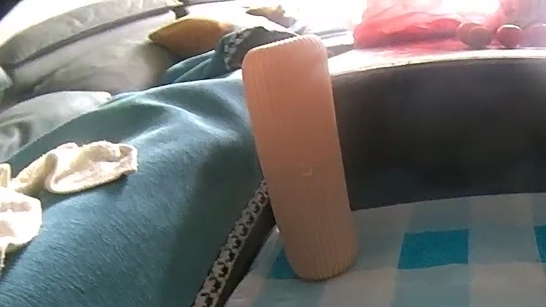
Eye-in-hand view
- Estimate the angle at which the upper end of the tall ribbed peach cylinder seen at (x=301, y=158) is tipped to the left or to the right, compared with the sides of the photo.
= 10 degrees to the left
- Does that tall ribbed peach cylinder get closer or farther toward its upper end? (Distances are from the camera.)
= closer
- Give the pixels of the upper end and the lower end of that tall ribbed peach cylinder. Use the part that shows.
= (x=283, y=39) and (x=326, y=278)
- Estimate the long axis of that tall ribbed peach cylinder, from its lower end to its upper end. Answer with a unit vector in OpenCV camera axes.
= x=-0.24, y=-0.93, z=-0.26
